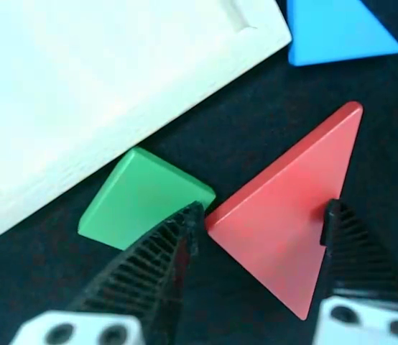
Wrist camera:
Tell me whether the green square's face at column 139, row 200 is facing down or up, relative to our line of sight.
down

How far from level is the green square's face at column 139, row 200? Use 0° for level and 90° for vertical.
3 deg

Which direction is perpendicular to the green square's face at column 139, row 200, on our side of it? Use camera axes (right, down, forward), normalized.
(0.03, 0.43, -0.90)

